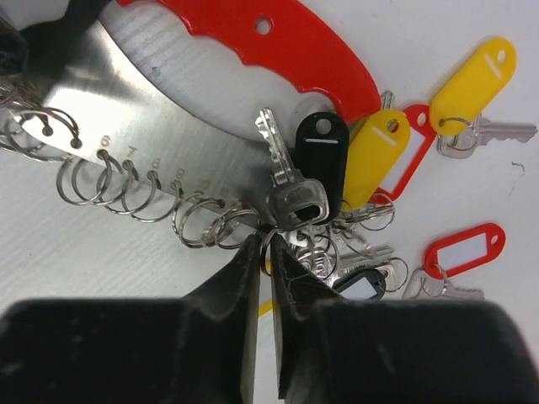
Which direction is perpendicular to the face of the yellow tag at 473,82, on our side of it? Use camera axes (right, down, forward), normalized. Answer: [0.13, 0.20, -0.97]
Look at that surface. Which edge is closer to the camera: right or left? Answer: left
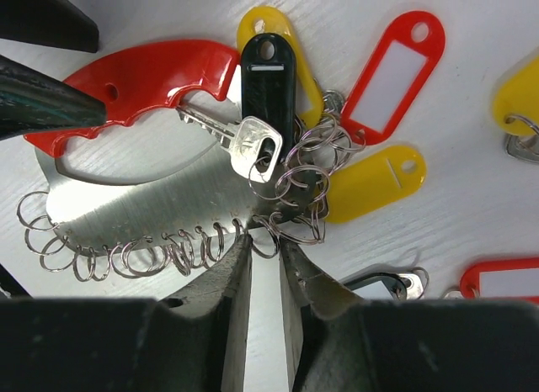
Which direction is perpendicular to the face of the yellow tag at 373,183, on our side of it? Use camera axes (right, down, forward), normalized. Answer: [-0.22, 0.34, -0.92]
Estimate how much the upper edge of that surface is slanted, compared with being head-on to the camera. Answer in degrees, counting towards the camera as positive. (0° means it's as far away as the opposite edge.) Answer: 18
